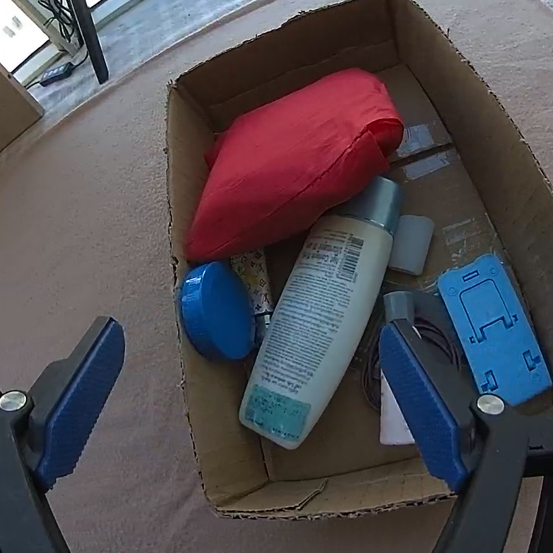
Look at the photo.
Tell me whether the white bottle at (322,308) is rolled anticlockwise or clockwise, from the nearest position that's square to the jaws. clockwise
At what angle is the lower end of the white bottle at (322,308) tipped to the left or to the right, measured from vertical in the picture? 23° left
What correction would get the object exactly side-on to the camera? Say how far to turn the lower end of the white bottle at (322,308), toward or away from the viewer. turn it 9° away from the viewer
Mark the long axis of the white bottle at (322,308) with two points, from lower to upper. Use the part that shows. (263,438) and (373,173)
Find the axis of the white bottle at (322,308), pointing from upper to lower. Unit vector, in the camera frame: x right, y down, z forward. x=-0.40, y=0.90, z=-0.16
